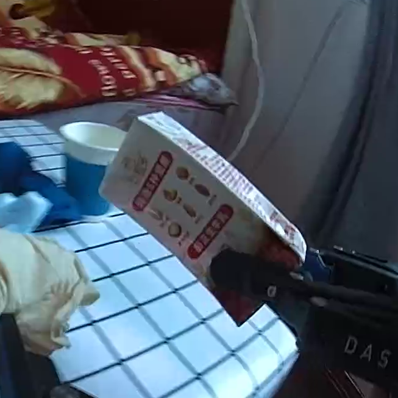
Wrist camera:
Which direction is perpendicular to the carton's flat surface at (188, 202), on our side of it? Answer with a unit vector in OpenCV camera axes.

[-0.29, 0.31, -0.91]

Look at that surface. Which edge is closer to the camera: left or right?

Right

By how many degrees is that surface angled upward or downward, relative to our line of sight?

19 degrees down

